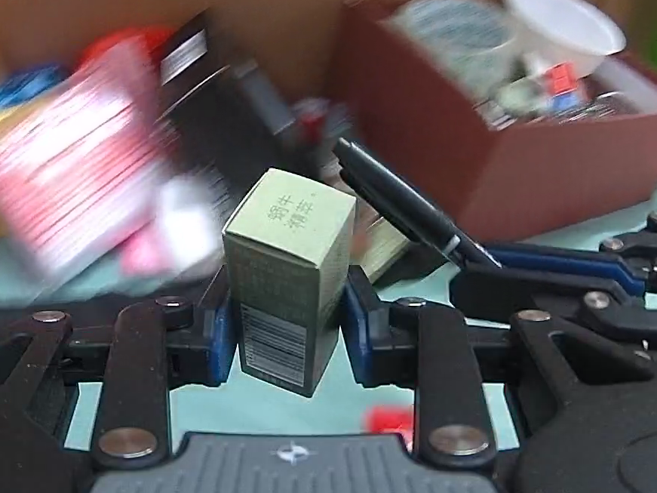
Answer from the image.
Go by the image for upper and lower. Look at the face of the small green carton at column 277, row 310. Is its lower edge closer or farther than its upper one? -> farther
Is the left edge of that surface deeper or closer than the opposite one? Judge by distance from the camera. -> deeper
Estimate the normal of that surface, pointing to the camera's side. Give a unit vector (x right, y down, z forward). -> (-0.34, 0.68, -0.65)
